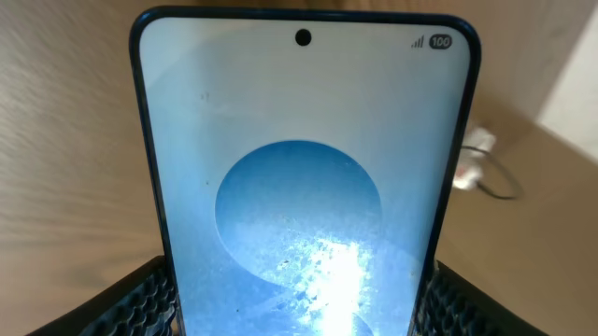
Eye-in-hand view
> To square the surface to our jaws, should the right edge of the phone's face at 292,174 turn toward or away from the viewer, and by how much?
turn it away from the viewer by 2 degrees
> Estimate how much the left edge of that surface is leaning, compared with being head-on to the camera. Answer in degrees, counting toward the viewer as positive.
-4
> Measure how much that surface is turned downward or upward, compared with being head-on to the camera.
down by 22 degrees
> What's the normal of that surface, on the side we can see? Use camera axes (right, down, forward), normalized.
[-0.05, 0.36, -0.93]
